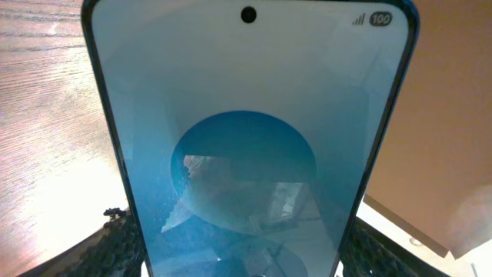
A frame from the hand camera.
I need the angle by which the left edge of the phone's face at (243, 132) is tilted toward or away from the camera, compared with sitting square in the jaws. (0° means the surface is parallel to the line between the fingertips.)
1° away from the camera

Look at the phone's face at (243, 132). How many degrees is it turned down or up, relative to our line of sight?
25° down

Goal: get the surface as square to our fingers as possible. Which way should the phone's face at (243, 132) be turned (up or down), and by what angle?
turn it 1° up

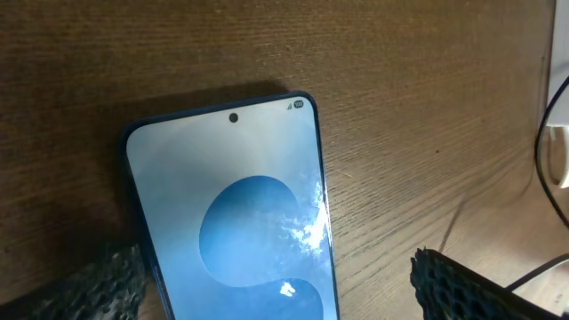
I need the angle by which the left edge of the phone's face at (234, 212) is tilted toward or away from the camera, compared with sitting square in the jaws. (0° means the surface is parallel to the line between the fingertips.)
30° toward the camera

